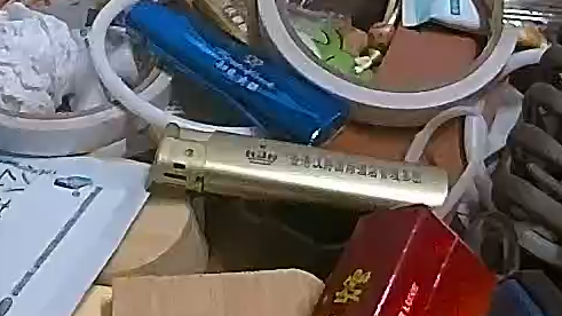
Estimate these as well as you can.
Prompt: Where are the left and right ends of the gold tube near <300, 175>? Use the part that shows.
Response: <152, 154> and <447, 192>

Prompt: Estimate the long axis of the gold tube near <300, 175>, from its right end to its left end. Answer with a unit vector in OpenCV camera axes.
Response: (-0.99, -0.13, -0.01)

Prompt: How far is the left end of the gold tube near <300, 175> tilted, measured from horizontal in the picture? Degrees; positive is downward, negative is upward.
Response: -7

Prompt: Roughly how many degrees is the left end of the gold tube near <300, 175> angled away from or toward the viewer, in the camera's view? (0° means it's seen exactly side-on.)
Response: Toward by 2 deg.

